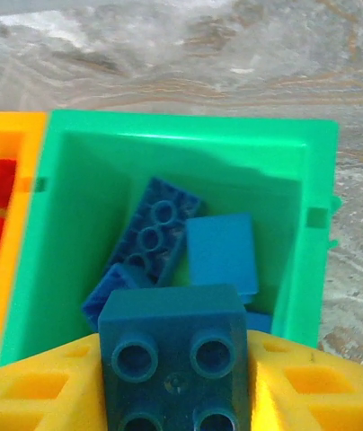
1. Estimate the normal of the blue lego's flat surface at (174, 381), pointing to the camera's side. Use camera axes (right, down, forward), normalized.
(0.00, 0.07, -1.00)
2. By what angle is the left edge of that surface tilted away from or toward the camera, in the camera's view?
away by 1°
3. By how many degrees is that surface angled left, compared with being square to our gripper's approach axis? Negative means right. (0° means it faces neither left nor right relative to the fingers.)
1
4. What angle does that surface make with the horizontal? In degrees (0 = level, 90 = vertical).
21°
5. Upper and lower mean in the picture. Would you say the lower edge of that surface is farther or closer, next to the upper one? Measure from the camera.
farther
